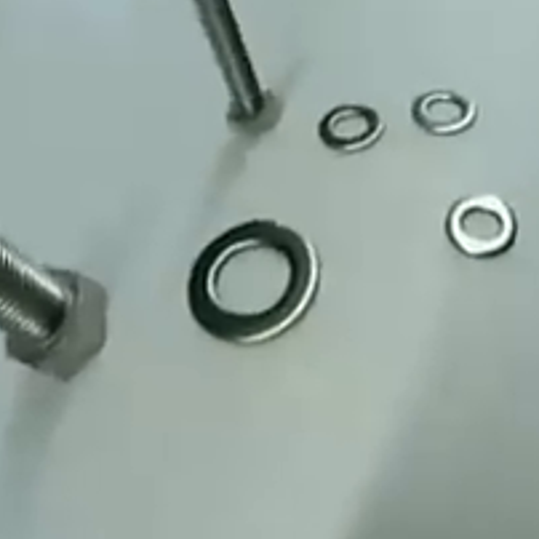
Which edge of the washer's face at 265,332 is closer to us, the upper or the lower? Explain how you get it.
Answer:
Normal (right, down, forward): [-0.24, -0.48, -0.85]
Result: lower
